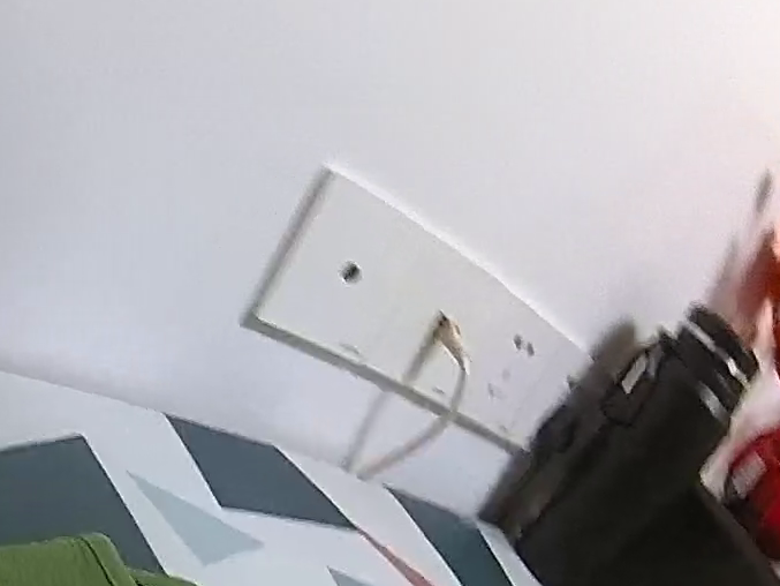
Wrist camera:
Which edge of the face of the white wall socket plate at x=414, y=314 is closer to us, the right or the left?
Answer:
The left edge
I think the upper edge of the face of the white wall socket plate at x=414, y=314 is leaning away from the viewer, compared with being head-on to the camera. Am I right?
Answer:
No
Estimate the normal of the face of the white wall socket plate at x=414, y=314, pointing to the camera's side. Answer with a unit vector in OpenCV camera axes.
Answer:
(0.59, 0.43, -0.68)
